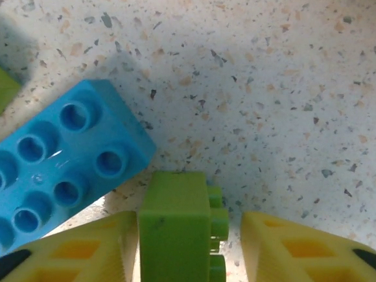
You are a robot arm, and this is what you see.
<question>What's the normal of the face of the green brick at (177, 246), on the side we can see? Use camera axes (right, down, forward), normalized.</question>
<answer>x=0.01, y=0.25, z=-0.97</answer>
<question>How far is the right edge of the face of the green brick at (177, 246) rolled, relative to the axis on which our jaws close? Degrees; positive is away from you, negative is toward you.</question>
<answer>0</answer>
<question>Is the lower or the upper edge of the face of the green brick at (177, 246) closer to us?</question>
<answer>Upper.</answer>
